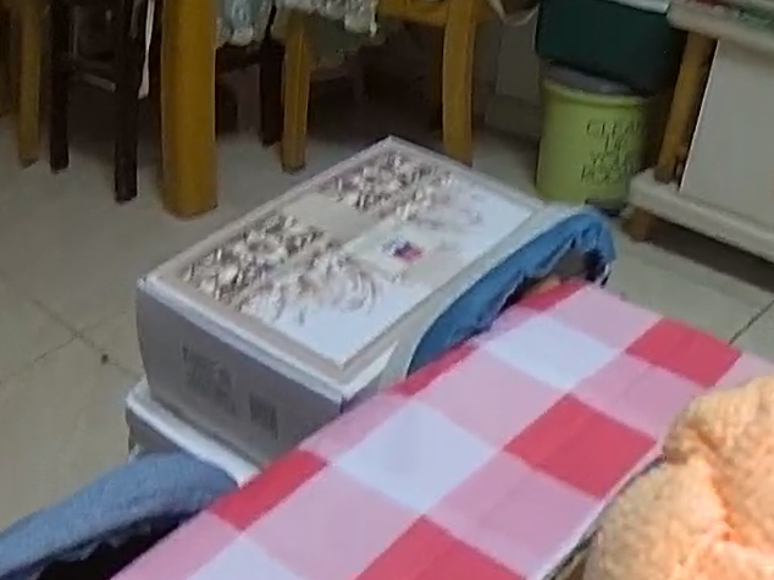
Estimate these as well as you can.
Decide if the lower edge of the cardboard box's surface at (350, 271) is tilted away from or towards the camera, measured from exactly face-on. towards
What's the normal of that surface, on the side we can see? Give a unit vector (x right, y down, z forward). [0.04, -0.82, -0.57]
